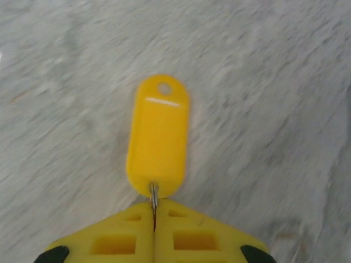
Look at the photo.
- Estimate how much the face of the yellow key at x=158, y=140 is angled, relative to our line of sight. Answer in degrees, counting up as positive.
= 5
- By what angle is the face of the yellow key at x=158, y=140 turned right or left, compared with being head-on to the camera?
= right by 11°
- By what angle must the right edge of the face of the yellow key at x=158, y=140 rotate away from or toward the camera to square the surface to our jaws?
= turn it toward the camera by 10°
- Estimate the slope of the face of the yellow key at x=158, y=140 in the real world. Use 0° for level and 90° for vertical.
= 1°
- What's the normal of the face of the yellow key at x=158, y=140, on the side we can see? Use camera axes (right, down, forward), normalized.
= (0.26, -0.11, -0.96)
